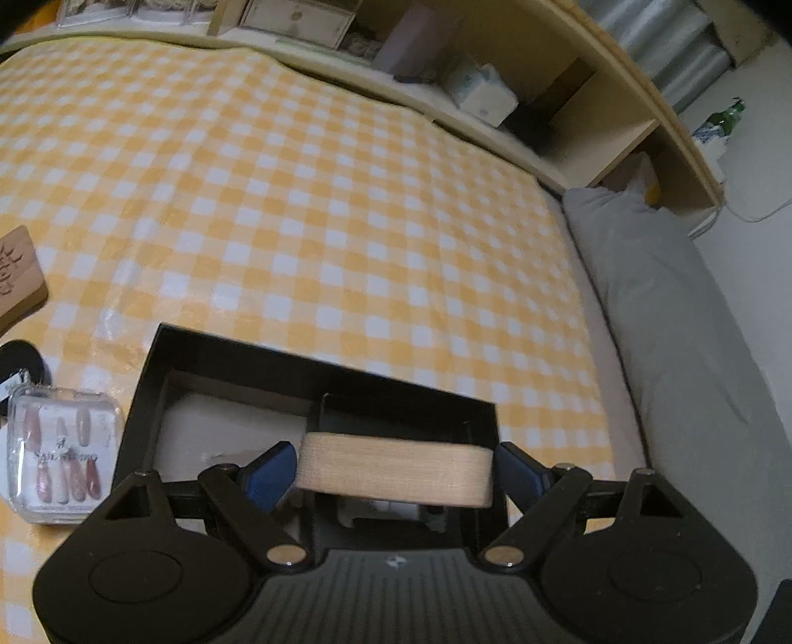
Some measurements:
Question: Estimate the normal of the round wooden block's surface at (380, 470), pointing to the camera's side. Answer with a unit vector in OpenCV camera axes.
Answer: [-0.10, -0.42, -0.90]

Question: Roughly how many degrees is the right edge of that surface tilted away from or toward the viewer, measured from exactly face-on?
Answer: toward by 8°

